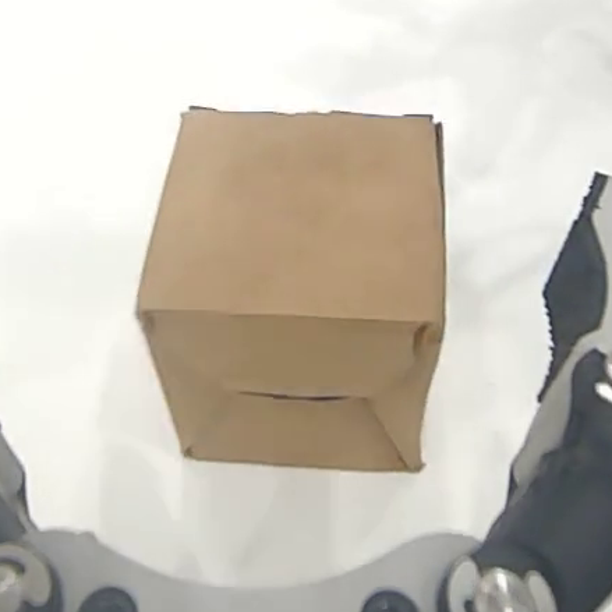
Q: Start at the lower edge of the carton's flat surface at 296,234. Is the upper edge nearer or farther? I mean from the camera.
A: farther
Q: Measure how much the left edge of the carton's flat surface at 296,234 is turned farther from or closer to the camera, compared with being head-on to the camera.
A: 2 deg farther from the camera
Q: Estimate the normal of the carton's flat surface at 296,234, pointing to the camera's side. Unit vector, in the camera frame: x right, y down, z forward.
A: (-0.01, -0.47, -0.88)
